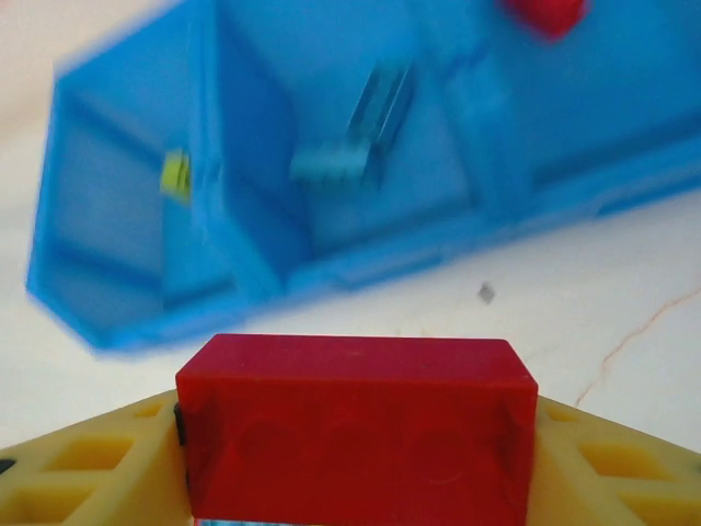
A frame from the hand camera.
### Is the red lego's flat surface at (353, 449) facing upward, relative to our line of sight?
no

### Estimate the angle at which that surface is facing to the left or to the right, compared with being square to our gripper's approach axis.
left by 3 deg

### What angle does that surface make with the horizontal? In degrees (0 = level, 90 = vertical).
35 deg

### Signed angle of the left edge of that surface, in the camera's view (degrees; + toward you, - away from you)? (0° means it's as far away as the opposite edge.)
-4

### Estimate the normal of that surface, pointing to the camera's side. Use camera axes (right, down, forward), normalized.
x=-0.06, y=0.21, z=-0.98

